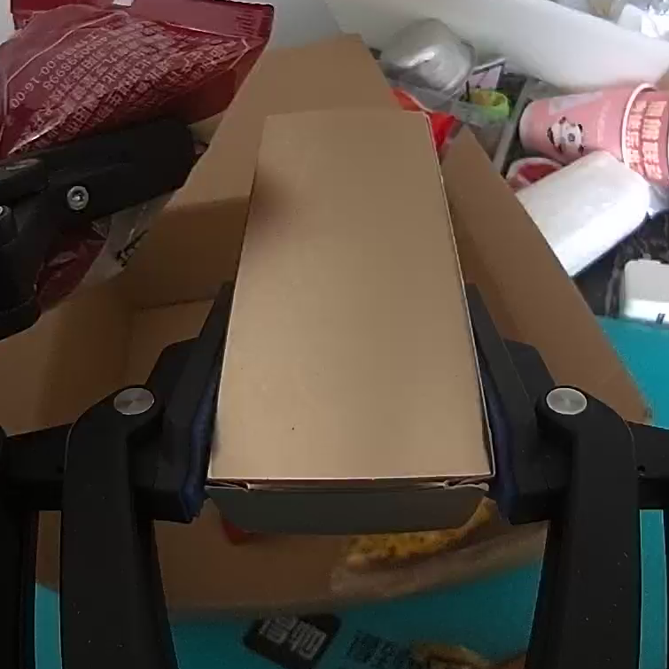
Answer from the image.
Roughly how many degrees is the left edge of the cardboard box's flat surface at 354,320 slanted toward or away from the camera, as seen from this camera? Away by 3°.
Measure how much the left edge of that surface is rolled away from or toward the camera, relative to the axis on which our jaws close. Away by 3°.
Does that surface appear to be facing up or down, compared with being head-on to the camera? Up.
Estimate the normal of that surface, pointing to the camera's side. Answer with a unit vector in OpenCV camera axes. [-0.07, -0.53, -0.84]
